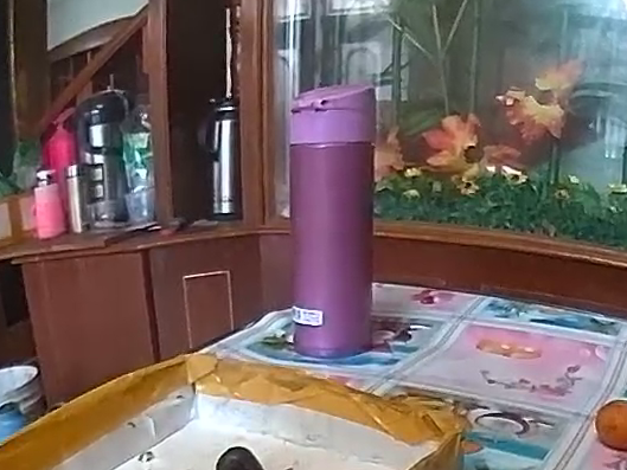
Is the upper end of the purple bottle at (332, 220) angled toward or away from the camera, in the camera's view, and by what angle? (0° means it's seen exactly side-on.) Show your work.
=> Ends: upper (333, 85); lower (333, 358)
Axis, lower to upper (right, down, forward): [-0.03, -0.99, -0.11]
Result: Toward by 5 degrees.
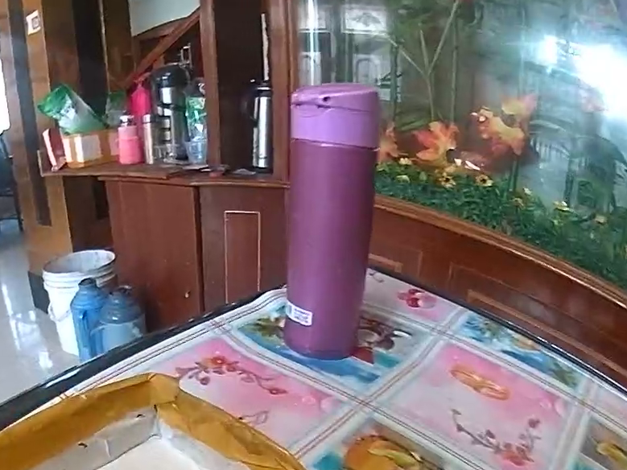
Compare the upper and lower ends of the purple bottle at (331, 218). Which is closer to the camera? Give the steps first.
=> Ends: upper (332, 81); lower (322, 358)
Axis, lower to upper (right, down, forward): [0.06, -0.97, -0.23]
Result: Upper.
